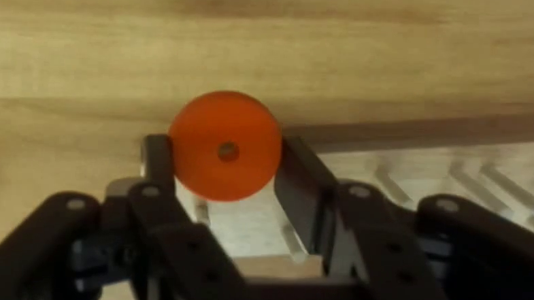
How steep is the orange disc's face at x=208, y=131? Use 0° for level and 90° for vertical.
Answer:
11 degrees
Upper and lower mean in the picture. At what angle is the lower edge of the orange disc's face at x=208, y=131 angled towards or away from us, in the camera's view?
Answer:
13 degrees away
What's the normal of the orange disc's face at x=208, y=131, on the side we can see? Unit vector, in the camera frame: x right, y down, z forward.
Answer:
[0.16, 0.25, -0.95]
